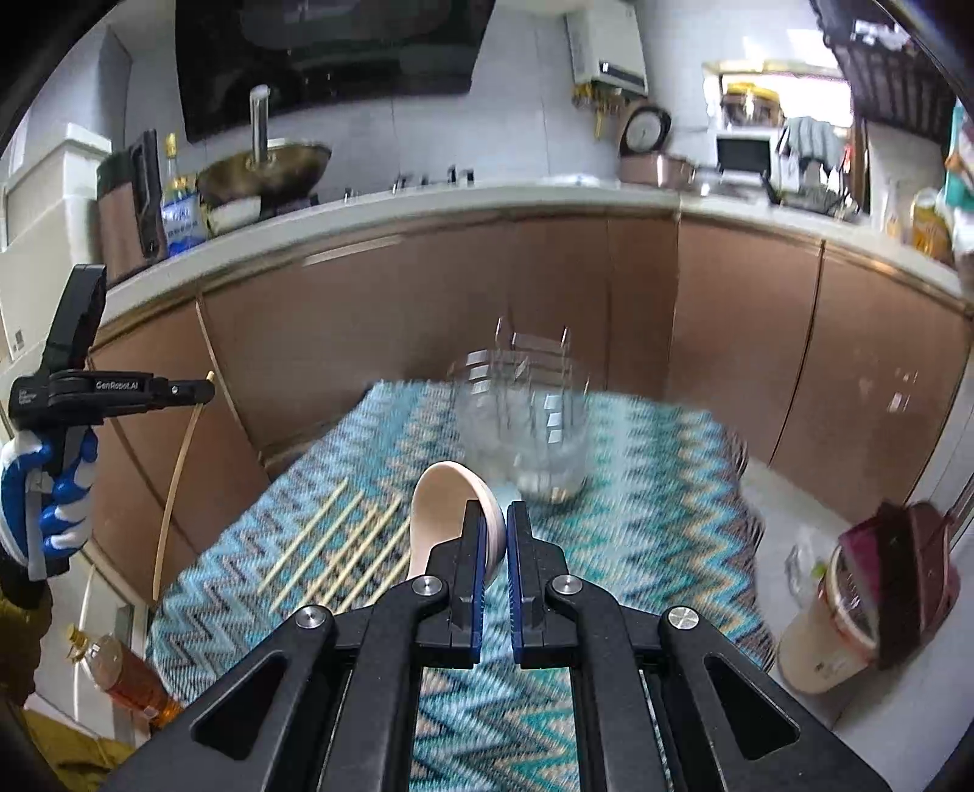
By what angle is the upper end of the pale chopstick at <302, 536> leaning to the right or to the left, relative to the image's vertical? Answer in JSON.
{"direction": "right", "degrees": 39}
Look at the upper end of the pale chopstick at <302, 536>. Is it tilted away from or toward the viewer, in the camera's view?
away
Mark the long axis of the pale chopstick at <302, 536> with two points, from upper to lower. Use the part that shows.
<348, 479> and <257, 592>
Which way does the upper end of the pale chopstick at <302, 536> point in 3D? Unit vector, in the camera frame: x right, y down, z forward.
(0.34, -0.50, 0.80)
